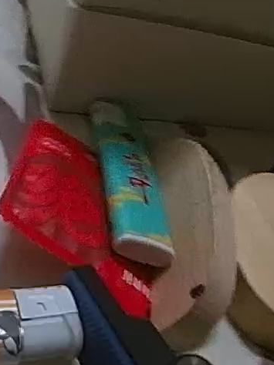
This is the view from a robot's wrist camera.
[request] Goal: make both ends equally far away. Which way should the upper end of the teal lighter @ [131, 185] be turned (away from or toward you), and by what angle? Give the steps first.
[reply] Ends: upper [106, 99]; lower [150, 272]
Axis, lower to upper (right, down, forward): [-0.19, -0.64, 0.75]
Result: turn it toward me by 50°
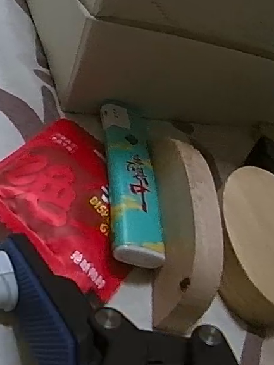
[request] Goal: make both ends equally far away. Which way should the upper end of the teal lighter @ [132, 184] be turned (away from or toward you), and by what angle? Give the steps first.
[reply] Ends: upper [121, 98]; lower [136, 271]
Axis, lower to upper (right, down, forward): [-0.10, -0.75, 0.66]
Result: turn it toward me by 43°
